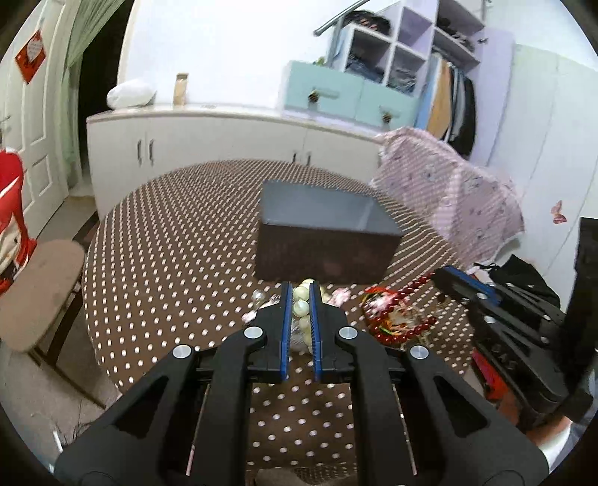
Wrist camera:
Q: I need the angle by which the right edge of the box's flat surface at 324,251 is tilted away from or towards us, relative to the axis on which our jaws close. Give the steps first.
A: Normal (right, down, forward): [0.12, 0.60, -0.79]
Line between the fingertips: [1.00, 0.01, 0.01]
Result: Away from us by 7°
